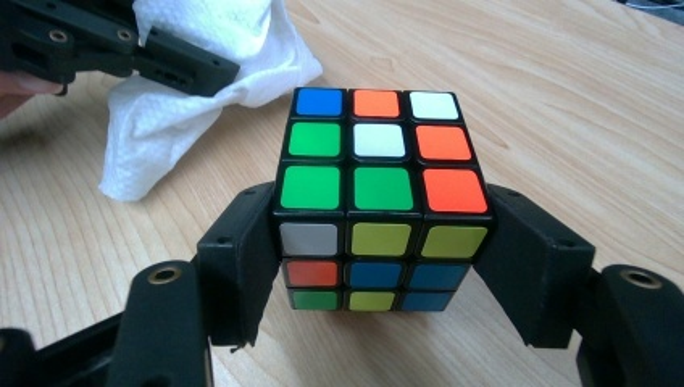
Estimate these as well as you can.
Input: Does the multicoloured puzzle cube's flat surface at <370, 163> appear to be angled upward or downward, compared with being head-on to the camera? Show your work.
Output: Normal (right, down, forward): [0.04, -0.59, -0.81]
Result: upward
